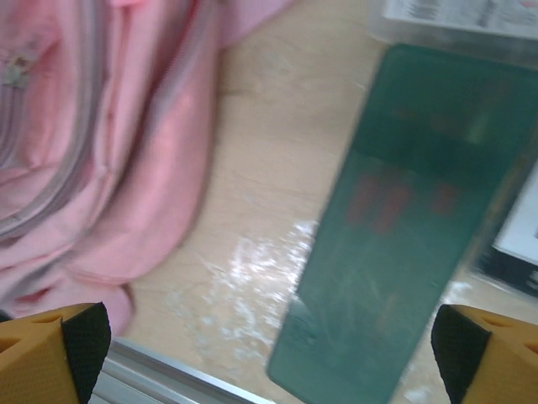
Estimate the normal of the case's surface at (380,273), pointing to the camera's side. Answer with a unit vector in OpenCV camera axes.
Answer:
x=-0.41, y=0.09, z=-0.91
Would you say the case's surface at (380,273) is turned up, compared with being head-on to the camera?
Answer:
nope
